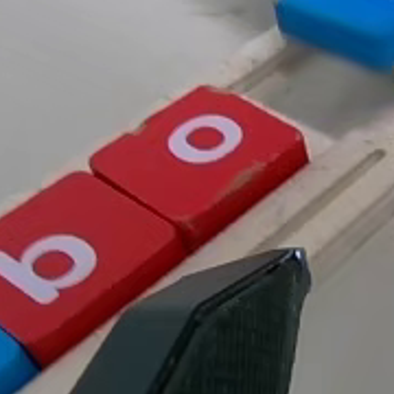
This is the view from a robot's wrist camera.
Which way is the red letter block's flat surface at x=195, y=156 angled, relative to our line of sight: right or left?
left
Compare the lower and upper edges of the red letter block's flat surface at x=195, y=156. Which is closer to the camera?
lower
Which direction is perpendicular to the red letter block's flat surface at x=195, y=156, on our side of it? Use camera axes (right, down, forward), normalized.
x=-0.22, y=-0.71, z=-0.67
